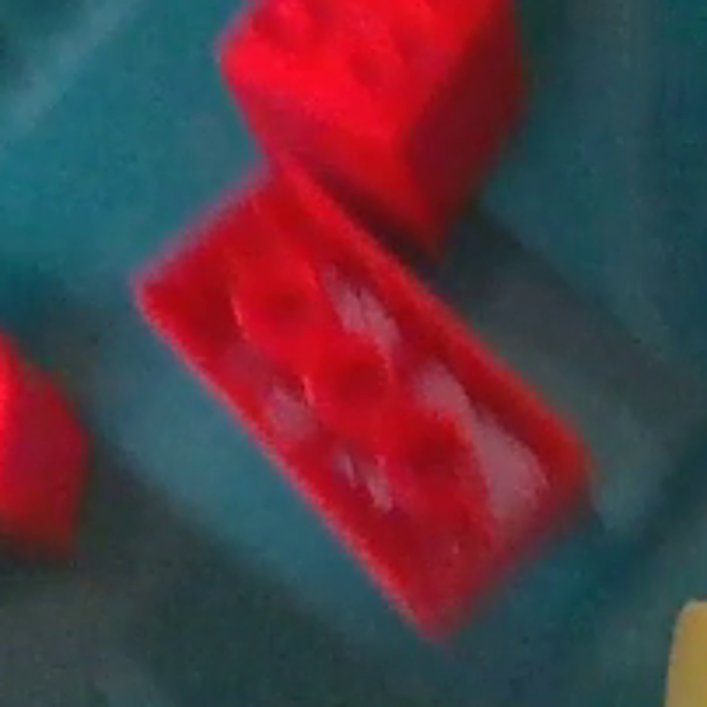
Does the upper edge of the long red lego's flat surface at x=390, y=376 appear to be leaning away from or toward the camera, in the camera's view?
Away from the camera
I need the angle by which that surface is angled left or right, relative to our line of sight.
8 degrees left
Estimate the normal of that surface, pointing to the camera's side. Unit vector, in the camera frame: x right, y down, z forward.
x=-0.16, y=-0.29, z=-0.94
